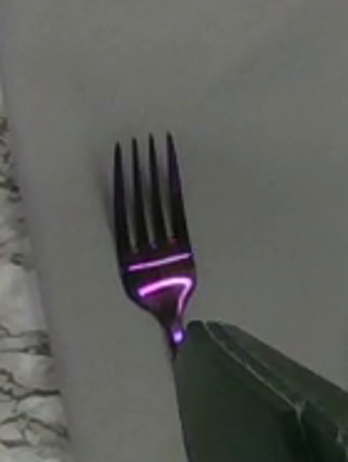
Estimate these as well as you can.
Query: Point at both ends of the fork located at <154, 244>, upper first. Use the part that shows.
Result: <133, 140> and <174, 349>
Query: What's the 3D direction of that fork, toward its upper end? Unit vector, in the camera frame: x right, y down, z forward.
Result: (-0.18, -0.97, -0.17)
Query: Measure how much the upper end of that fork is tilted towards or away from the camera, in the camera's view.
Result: Towards by 10 deg.
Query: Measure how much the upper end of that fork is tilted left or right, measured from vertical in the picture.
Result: Left by 11 deg.
